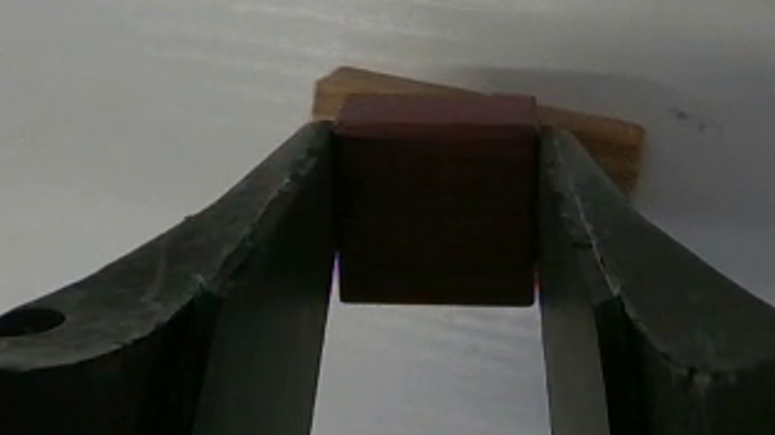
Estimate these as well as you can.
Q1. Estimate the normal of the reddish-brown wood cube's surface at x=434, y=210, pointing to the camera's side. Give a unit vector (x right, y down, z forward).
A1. x=-0.08, y=0.40, z=-0.92

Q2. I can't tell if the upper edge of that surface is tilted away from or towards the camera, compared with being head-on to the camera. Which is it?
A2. Towards

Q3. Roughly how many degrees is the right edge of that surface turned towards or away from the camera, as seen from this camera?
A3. 2 degrees towards

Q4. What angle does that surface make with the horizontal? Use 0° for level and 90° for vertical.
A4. 10 degrees

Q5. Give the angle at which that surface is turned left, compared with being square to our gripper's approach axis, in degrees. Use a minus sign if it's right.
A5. -1

